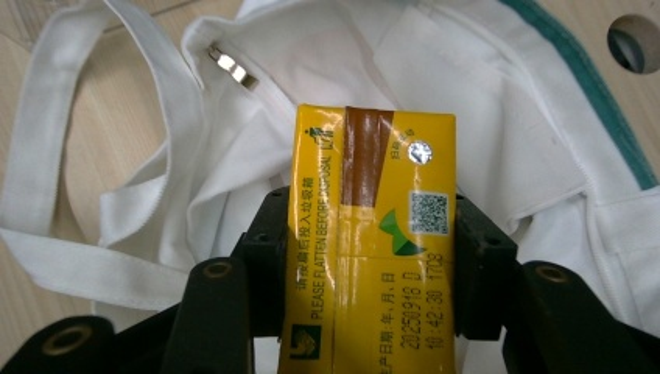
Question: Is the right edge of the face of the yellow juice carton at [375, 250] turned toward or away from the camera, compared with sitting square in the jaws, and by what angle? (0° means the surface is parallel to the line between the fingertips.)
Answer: 3° toward the camera

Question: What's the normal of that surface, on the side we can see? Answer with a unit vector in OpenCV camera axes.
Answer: x=-0.04, y=-0.23, z=-0.97

